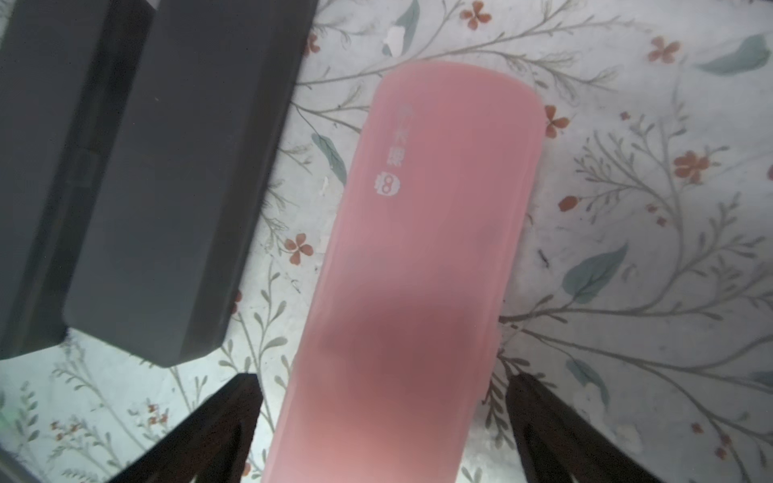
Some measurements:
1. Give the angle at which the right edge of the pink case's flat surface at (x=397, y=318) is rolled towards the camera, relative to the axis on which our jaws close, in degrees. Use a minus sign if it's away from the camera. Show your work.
Normal (right, down, forward): [-0.11, -0.07, -0.99]
Line between the fingertips: [1.00, 0.01, 0.01]
Result: 7
